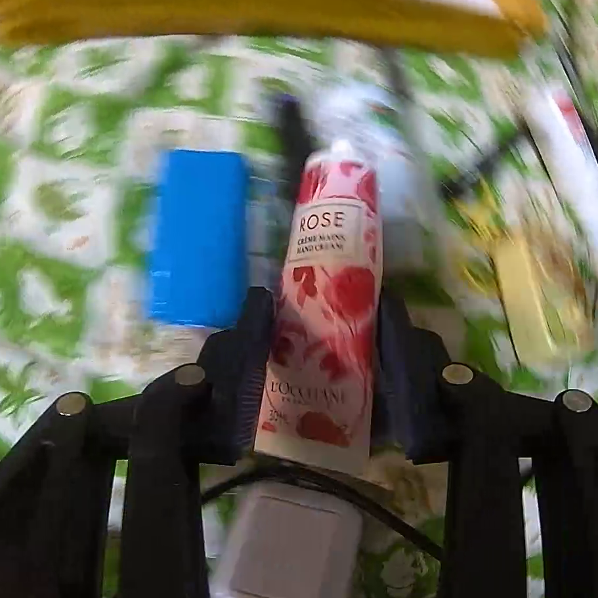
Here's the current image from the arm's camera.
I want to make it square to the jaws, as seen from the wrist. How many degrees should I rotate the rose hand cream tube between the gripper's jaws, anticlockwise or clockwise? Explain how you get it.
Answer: Ends: upper <341, 140>; lower <312, 471>
Axis, lower to upper (right, down, forward): x=0.10, y=-0.98, z=0.14
Fingers: x=0.04, y=-0.50, z=0.86
Result: turn it 7° anticlockwise
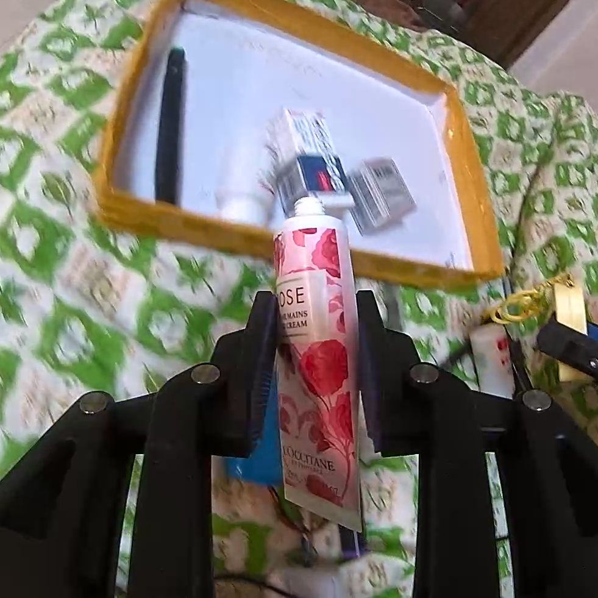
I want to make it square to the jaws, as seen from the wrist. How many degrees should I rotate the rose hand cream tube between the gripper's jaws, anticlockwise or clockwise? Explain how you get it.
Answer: Ends: upper <314, 196>; lower <321, 533>
Axis, lower to upper (right, down, forward): x=-0.01, y=-0.99, z=0.11
Fingers: x=0.02, y=-0.49, z=0.87
Result: turn it 1° clockwise
